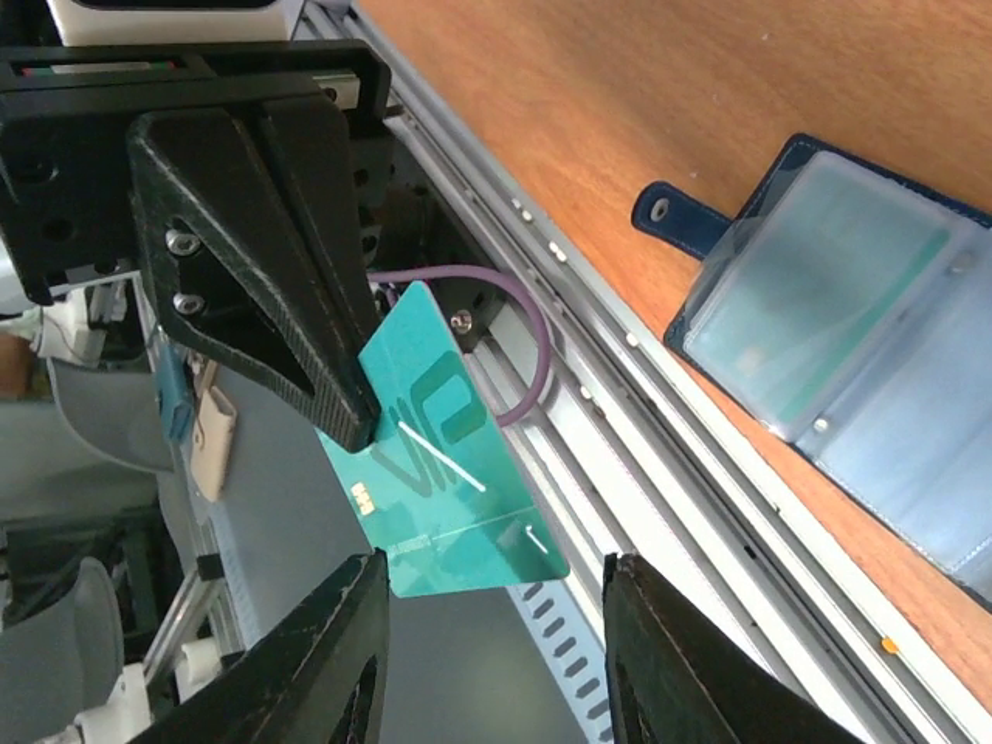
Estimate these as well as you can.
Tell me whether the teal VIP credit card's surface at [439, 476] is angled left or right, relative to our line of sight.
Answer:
Left.
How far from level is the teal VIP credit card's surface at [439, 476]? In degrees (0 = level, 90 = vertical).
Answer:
20 deg.
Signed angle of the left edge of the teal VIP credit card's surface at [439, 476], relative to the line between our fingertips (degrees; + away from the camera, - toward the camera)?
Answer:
50
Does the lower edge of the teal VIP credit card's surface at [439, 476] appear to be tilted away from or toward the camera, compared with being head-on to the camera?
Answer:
Away from the camera.
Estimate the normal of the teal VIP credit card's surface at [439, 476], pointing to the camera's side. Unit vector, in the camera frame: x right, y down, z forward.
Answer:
x=-0.77, y=0.29, z=-0.57
